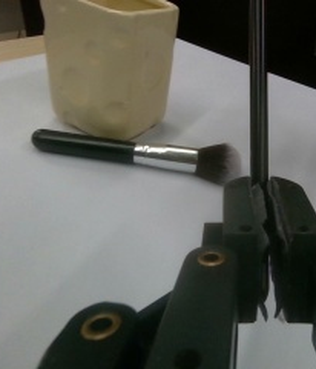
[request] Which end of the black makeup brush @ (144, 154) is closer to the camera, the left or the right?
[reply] right
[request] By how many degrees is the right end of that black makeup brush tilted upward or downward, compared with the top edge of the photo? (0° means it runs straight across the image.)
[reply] down by 8 degrees
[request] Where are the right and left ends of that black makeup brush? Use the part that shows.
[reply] (240, 168) and (32, 138)
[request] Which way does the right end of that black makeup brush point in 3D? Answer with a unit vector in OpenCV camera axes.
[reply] x=0.99, y=0.14, z=-0.08
